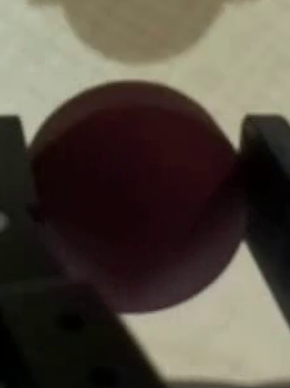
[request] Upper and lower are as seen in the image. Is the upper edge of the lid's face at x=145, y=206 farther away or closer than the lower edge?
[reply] closer
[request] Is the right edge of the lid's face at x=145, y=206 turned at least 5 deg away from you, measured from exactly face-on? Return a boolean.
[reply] true
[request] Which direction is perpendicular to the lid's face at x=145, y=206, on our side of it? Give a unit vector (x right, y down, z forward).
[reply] x=0.23, y=0.28, z=-0.93
